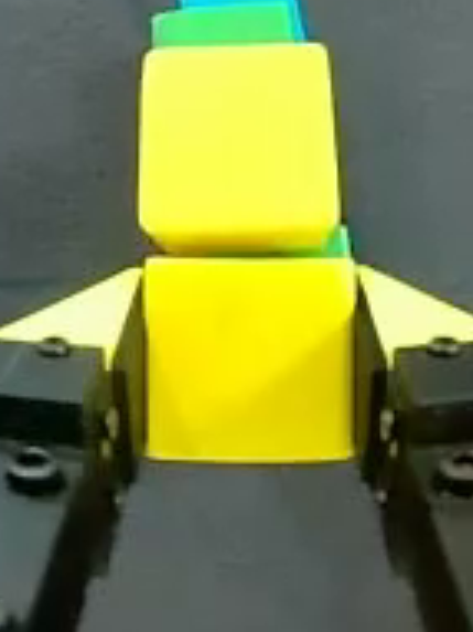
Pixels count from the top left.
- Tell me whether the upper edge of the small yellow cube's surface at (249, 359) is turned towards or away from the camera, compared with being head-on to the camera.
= towards the camera
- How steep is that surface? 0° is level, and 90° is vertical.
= 10°
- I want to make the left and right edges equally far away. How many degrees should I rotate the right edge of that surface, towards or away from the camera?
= turn it away from the camera by 2°
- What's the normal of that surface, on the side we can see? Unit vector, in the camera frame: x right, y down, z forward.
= (-0.05, 0.16, -0.99)
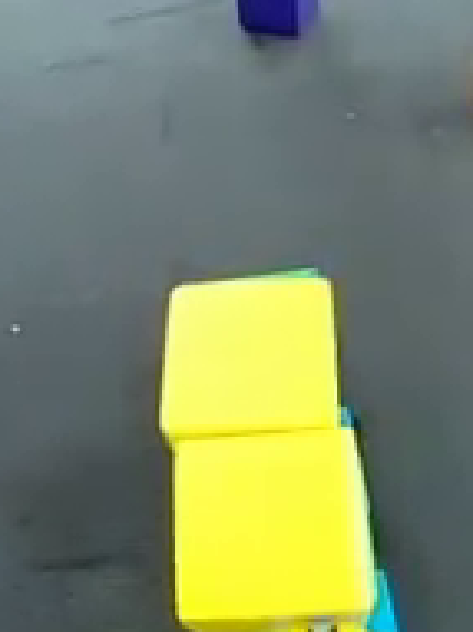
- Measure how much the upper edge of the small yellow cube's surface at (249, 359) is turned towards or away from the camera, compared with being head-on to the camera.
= away from the camera by 29°
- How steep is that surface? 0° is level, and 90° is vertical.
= 1°
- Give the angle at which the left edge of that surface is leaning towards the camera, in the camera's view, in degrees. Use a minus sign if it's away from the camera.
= -7
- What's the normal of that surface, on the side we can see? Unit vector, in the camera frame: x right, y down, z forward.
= (-0.12, -0.53, -0.84)
